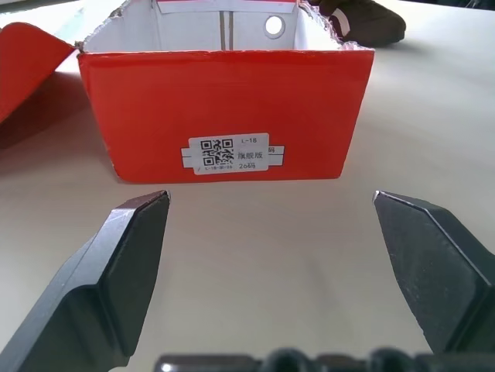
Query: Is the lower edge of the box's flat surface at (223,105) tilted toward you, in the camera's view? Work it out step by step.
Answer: Normal (right, down, forward): [0.05, 0.69, -0.72]
Result: Nope.
